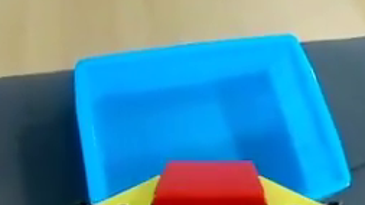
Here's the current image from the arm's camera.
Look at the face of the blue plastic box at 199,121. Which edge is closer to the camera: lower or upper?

Lower

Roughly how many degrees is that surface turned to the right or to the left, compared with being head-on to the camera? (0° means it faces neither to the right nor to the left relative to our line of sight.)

12 deg right

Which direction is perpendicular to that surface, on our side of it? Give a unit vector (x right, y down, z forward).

(0.15, -0.34, -0.93)

